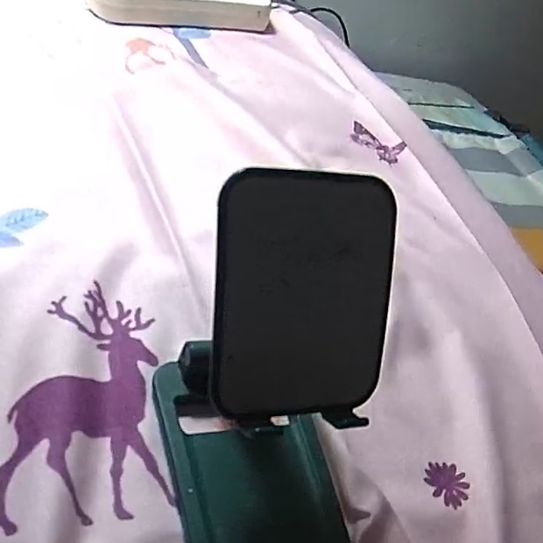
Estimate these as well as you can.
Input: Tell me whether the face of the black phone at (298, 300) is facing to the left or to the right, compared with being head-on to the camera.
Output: To the right
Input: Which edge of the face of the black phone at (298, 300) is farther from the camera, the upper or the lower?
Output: The lower edge
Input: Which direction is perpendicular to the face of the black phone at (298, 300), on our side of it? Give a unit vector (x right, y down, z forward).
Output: [0.46, 0.18, -0.87]
